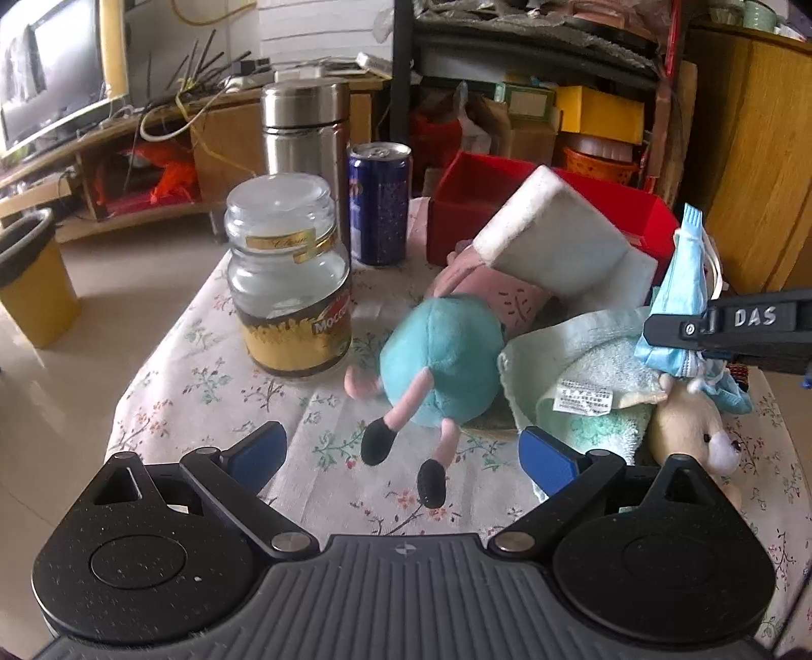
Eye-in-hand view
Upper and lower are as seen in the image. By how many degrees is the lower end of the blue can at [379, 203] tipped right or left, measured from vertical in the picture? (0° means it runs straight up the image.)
3° left

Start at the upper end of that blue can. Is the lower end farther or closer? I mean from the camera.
farther

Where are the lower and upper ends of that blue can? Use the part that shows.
[376, 266] and [382, 142]

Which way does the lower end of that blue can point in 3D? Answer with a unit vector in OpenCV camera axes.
[-0.08, 0.75, 0.66]

